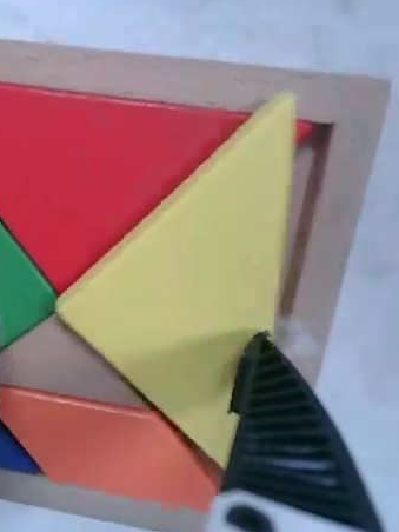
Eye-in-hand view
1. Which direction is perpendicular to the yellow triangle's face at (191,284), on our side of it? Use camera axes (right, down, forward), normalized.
x=0.26, y=0.32, z=-0.91
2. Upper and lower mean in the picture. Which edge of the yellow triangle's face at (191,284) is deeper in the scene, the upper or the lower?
the lower edge
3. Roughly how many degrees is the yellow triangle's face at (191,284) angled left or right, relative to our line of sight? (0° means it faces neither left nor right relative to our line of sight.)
right by 15°
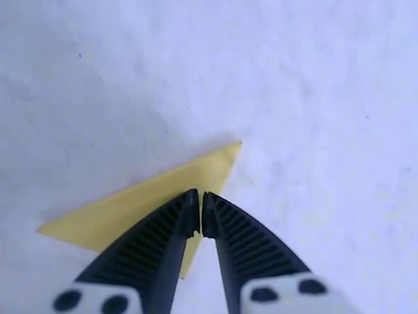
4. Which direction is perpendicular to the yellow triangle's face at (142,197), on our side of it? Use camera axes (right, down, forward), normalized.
x=0.07, y=0.20, z=-0.98
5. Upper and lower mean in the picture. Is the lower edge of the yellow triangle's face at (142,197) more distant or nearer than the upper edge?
more distant
